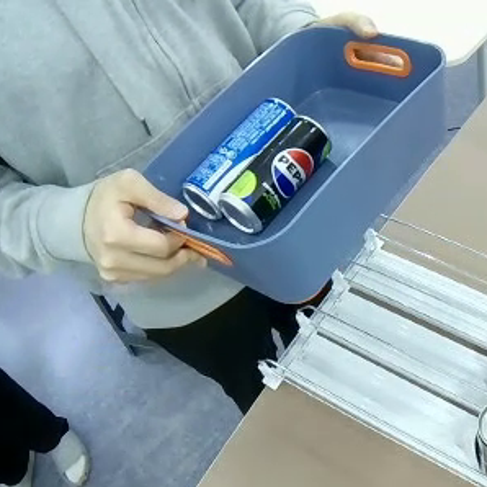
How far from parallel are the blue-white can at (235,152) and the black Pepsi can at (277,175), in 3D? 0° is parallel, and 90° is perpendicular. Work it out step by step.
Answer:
Ends: upper (285,102); lower (188,204)
Axis, lower to upper (right, down, forward): [0.62, -0.74, 0.25]
Other ends: upper (323,128); lower (232,223)
Other axis, lower to upper: [0.63, -0.72, 0.30]
Result: 3°.
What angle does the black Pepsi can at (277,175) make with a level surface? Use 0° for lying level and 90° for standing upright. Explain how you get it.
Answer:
Ends: upper (323,128); lower (232,223)
Axis, lower to upper (right, down, forward): [0.63, -0.72, 0.30]
Up: [-0.33, -0.61, -0.72]
Result: 1°.
